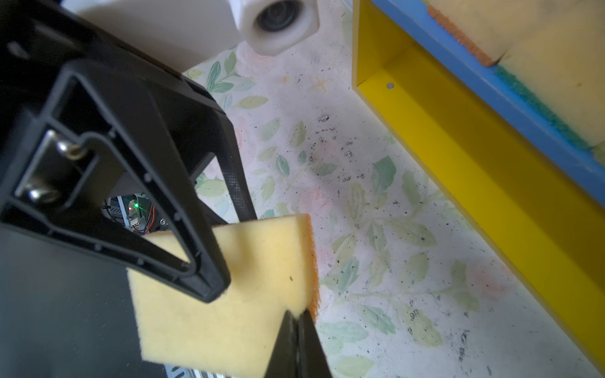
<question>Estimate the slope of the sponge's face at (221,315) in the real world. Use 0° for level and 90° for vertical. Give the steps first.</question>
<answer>Normal (right, down, forward): [-0.27, -0.02, -0.96]
Up: [-0.21, -0.28, -0.94]
Result: 15 degrees.</answer>
